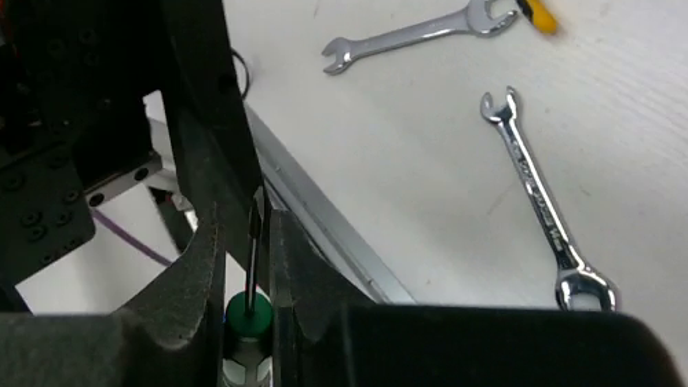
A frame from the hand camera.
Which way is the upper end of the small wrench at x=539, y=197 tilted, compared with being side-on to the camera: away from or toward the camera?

Away.

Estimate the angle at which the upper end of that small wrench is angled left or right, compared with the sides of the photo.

Left by 24 deg.

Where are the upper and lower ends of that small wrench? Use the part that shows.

x=491, y=91 and x=593, y=316

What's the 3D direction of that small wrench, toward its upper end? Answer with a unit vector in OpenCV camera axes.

(-0.20, -0.87, 0.44)

